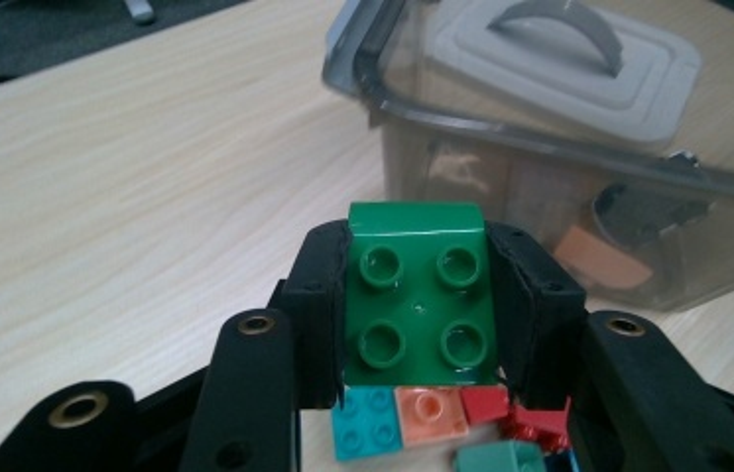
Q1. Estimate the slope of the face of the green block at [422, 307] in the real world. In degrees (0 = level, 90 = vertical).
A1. 20 degrees.

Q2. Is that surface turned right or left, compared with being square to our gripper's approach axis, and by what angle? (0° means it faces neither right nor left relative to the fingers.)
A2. Left by 2 degrees.

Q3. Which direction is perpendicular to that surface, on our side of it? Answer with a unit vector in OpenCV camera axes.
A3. (-0.05, -0.21, -0.98)

